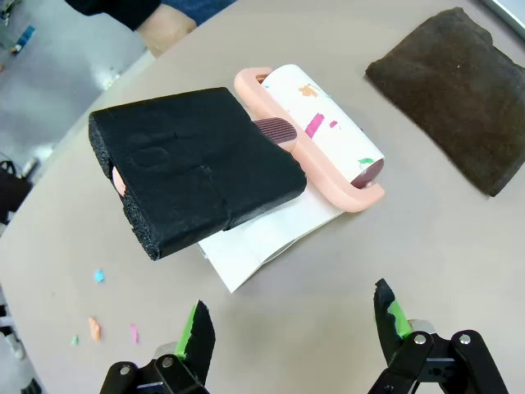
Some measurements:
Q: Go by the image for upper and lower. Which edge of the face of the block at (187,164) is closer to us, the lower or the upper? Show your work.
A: Normal (right, down, forward): [0.39, -0.50, -0.77]
Result: lower
